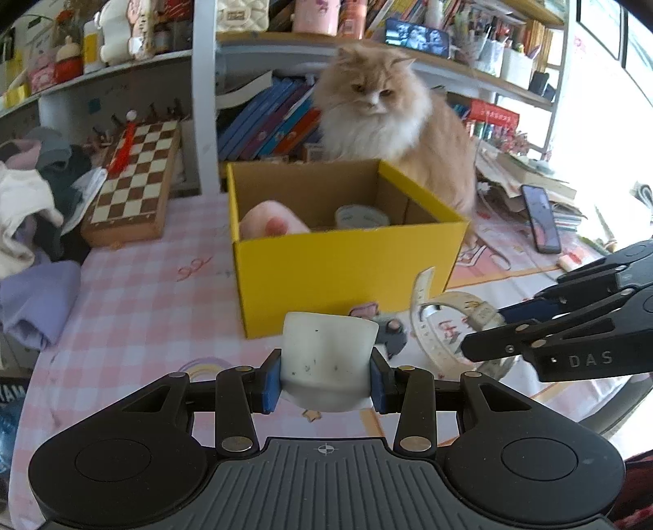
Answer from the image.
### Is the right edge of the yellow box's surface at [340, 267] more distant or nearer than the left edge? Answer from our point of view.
more distant

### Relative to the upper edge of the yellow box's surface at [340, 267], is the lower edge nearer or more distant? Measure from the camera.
more distant

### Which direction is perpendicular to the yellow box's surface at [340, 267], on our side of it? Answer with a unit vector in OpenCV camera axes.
(0.30, 0.59, -0.75)

